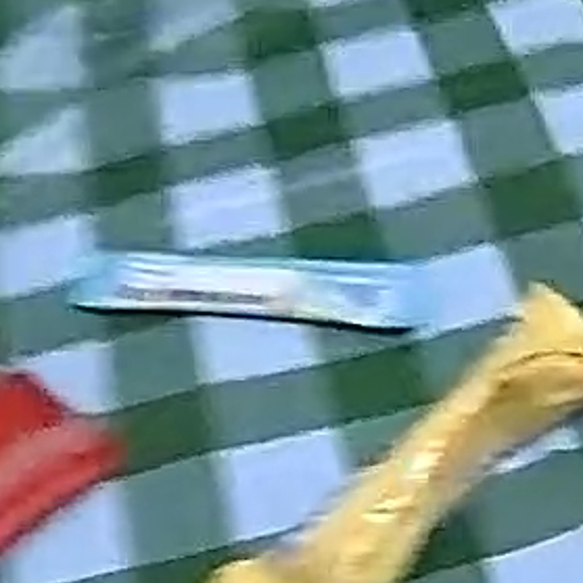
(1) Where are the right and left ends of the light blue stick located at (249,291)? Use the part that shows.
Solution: (426,302) and (72,280)
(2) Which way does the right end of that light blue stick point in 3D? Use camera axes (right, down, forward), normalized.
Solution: [0.95, 0.06, -0.31]
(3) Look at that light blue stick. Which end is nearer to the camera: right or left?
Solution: right
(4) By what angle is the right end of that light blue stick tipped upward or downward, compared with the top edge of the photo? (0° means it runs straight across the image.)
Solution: down by 4 degrees
